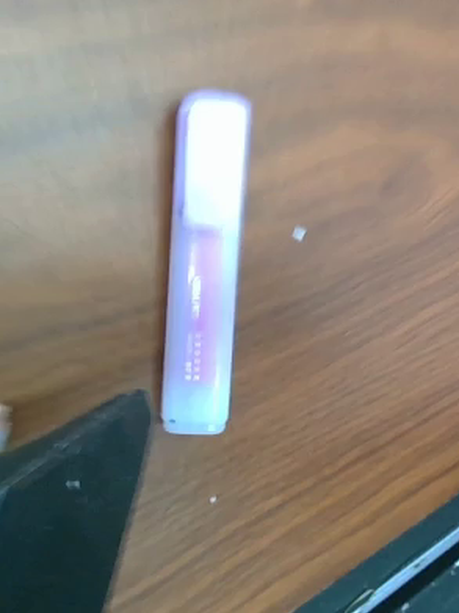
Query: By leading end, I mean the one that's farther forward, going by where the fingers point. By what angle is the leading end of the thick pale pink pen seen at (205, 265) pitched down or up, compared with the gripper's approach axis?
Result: 50 degrees up
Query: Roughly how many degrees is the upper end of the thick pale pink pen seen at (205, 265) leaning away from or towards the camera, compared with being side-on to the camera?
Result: 5 degrees towards
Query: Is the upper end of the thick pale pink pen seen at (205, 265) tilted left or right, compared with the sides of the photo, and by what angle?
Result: 4 degrees right
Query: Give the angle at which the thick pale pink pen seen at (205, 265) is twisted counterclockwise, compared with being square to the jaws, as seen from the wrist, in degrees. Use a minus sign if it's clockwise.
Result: -7
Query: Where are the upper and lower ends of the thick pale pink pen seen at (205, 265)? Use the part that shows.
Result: (217, 91) and (194, 433)
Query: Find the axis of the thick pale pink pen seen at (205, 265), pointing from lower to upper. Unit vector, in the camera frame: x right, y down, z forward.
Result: (0.07, -0.99, -0.15)
